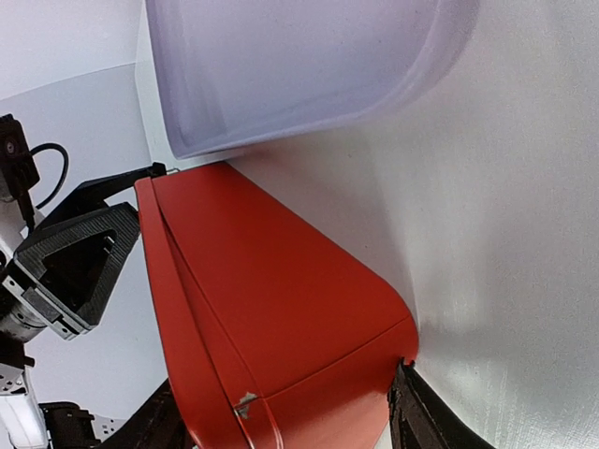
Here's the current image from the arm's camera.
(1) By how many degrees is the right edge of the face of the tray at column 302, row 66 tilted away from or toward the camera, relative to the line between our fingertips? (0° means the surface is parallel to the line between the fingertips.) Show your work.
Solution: Normal (right, down, forward): (-0.84, 0.26, -0.49)
Line between the fingertips: (1.00, -0.02, 0.03)
Result: toward the camera by 58 degrees
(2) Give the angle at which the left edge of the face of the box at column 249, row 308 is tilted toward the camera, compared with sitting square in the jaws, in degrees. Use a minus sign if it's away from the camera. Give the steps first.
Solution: Normal (right, down, forward): (0.02, -0.84, -0.55)
Line between the fingertips: (1.00, -0.02, 0.03)
Result: 1
